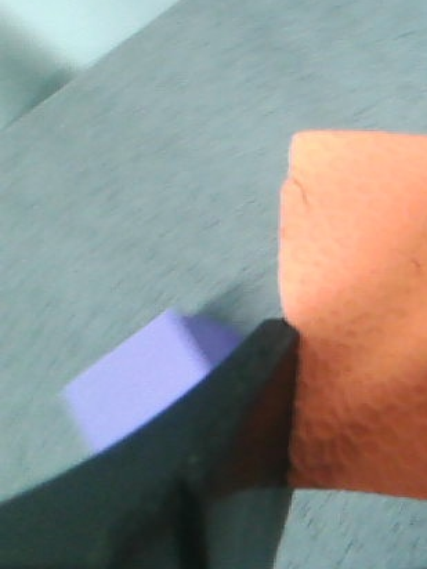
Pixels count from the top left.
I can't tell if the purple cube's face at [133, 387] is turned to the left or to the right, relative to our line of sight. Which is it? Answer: Left.
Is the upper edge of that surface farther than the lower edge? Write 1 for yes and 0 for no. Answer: 1
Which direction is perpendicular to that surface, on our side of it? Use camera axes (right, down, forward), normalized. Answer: (-0.51, -0.24, -0.82)
